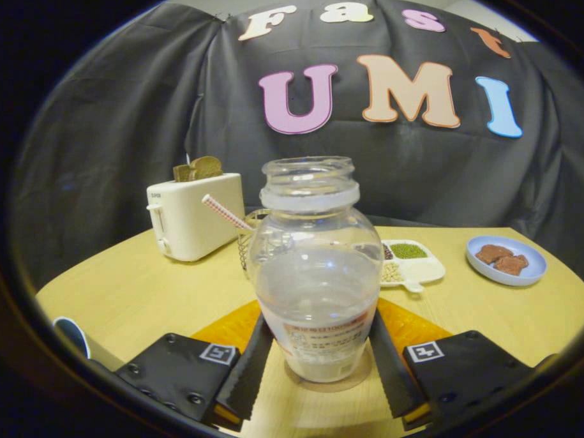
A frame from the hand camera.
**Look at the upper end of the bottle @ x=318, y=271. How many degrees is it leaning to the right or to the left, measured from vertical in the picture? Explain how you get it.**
Ends: upper x=309, y=157; lower x=330, y=382
Result: 5 degrees to the left

